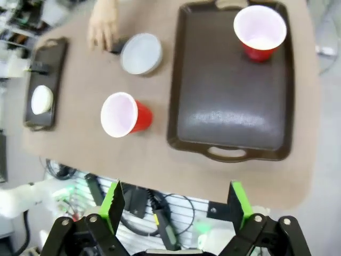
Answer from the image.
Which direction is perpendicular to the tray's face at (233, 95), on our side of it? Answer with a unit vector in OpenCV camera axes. x=-0.38, y=-0.02, z=-0.92
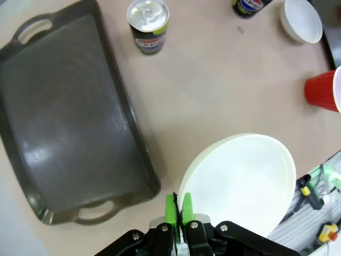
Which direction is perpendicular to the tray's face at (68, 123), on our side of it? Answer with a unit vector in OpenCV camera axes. x=0.08, y=0.14, z=-0.99
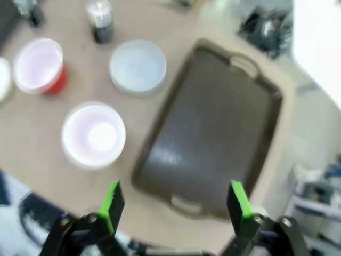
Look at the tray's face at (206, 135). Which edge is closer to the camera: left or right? the left edge
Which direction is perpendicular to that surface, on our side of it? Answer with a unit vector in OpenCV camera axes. x=0.21, y=-0.08, z=-0.97
